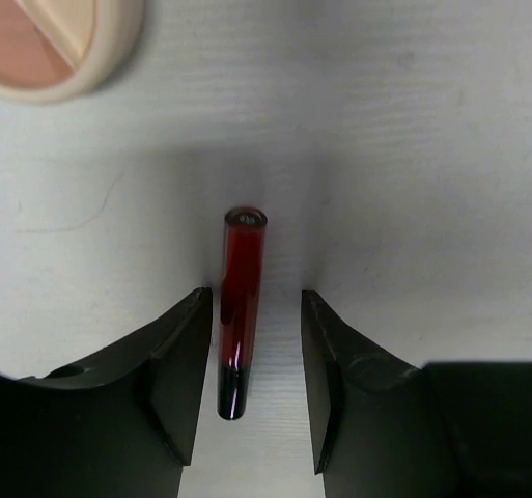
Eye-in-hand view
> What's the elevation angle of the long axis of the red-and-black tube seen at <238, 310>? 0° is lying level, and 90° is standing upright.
3 degrees.
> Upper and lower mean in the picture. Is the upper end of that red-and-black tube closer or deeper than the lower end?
Closer.
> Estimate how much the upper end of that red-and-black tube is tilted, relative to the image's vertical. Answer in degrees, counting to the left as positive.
-4
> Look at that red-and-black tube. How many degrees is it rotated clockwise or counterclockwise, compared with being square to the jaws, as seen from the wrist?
CW by 6 degrees.
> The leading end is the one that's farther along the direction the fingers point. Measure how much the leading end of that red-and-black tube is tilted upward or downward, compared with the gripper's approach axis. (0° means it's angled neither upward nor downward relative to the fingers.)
Up by 75 degrees.
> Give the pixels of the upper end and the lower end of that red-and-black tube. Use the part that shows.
<246, 206> and <230, 420>
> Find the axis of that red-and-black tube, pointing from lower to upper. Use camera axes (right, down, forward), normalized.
(0.09, -0.82, -0.57)
